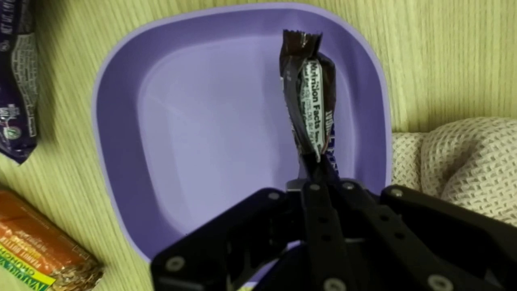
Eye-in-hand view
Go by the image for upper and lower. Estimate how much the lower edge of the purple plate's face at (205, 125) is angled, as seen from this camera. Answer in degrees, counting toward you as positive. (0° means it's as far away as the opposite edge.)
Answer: -13
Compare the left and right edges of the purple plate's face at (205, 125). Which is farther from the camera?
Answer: Left.
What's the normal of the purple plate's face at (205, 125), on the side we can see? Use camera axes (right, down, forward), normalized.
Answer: x=-0.07, y=0.28, z=-0.96
